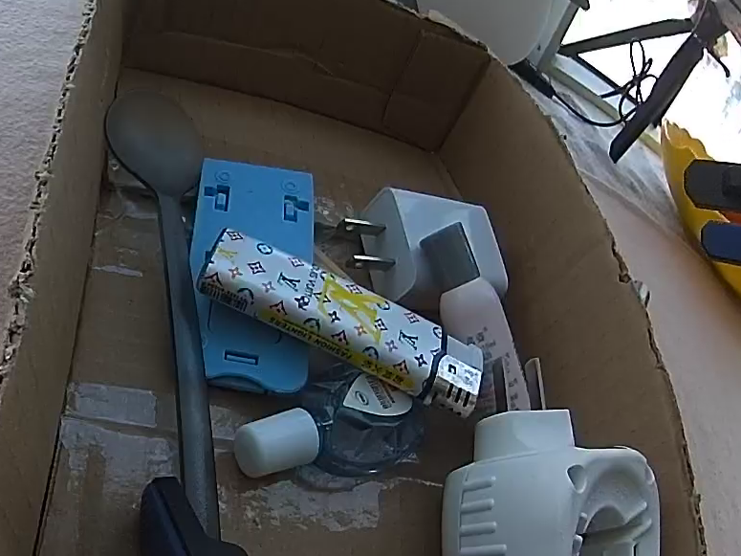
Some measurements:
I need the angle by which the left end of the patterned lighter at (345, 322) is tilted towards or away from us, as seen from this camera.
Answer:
7° towards
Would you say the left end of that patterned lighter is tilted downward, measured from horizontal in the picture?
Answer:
No
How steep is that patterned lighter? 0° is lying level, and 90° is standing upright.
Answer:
7°
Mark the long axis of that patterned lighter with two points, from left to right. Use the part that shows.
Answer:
(205, 256) and (479, 395)
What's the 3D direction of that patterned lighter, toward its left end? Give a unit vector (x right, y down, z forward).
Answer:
(-0.90, -0.42, -0.12)
